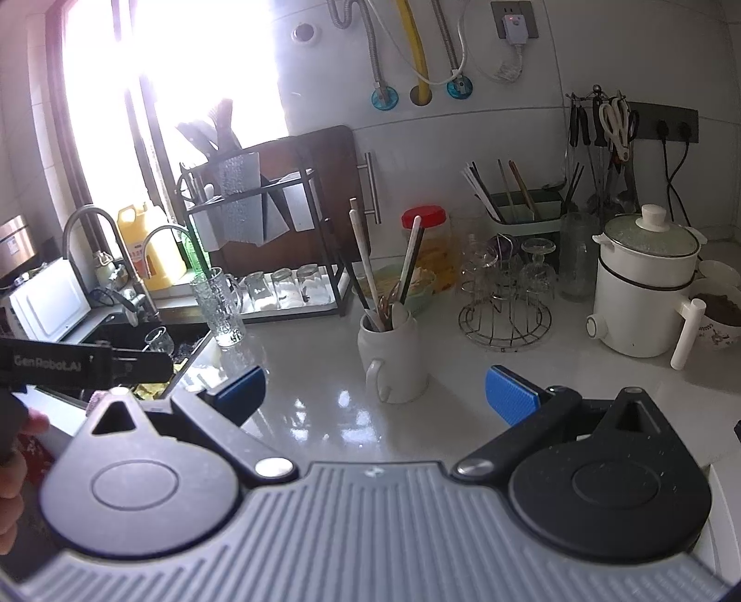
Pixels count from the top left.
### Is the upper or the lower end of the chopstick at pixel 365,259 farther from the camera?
lower

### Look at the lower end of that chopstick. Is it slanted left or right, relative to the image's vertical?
right

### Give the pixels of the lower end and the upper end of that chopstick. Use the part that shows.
378,309 and 352,209

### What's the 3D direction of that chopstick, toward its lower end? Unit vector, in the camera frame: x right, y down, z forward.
[0.22, 0.81, 0.54]

